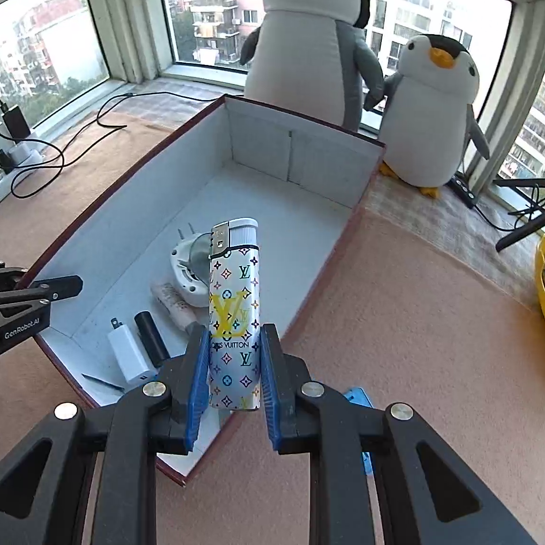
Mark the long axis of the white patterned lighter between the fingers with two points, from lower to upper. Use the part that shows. (233,410) and (235,217)
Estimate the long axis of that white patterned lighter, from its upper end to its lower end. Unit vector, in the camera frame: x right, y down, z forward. (0.03, 0.97, -0.25)
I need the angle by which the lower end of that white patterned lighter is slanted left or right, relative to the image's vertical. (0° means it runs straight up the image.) 0 deg.
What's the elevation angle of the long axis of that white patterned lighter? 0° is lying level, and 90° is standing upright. 15 deg.
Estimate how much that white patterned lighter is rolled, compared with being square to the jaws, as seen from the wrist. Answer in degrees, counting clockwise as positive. 0
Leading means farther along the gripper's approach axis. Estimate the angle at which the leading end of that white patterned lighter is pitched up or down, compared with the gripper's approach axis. 58 deg up.
